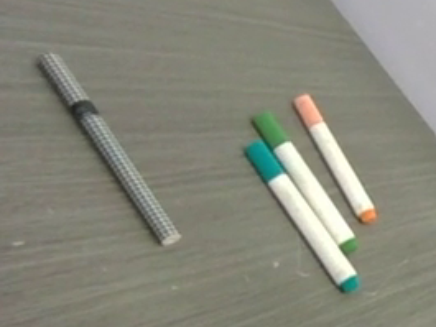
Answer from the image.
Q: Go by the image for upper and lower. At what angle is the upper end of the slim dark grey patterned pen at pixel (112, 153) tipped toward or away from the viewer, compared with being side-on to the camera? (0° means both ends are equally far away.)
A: away from the viewer by 30 degrees
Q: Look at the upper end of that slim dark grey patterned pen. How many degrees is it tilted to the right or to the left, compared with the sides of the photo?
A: to the left by 34 degrees
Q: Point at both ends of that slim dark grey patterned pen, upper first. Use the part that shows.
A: (44, 54) and (173, 243)
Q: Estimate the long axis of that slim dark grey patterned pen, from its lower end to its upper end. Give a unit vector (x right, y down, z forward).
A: x=-0.44, y=-0.78, z=0.45
